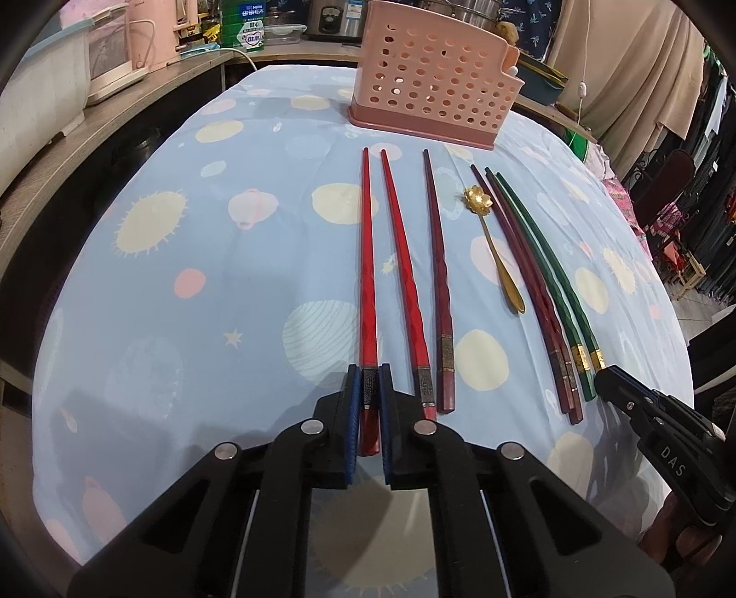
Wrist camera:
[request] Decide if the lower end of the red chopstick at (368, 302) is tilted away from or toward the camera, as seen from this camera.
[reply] toward
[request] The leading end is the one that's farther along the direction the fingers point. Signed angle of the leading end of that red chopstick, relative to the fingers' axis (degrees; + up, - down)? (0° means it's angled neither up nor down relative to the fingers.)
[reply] 41
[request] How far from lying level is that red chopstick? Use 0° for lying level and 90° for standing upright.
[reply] 2°
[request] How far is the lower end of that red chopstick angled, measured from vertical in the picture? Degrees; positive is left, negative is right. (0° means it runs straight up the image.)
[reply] -1
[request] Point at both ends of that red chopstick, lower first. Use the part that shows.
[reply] (371, 456) and (365, 147)
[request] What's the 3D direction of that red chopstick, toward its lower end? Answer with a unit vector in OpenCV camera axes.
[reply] [0.02, 0.83, -0.55]
